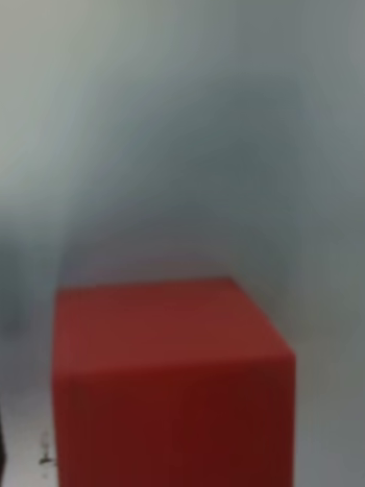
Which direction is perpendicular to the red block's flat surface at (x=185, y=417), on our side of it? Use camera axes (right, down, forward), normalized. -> [0.16, 0.21, -0.97]
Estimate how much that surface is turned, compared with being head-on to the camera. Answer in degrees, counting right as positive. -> 10
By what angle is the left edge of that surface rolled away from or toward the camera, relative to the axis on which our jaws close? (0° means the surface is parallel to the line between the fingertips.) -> 7° toward.
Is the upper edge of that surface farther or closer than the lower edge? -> Closer.
